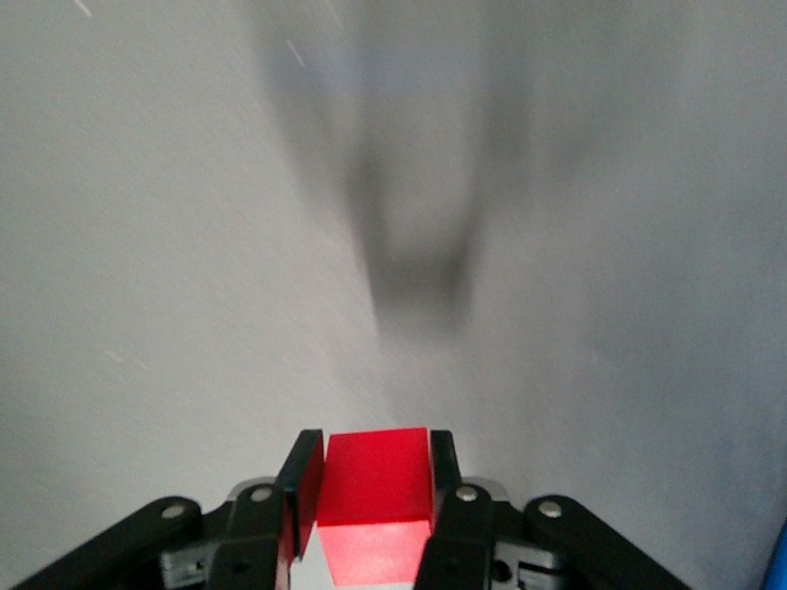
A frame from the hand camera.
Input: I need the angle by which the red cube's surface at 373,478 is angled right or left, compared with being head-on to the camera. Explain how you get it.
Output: Normal (right, down, forward): x=-0.04, y=-0.83, z=-0.55
Result: Left by 5 deg.
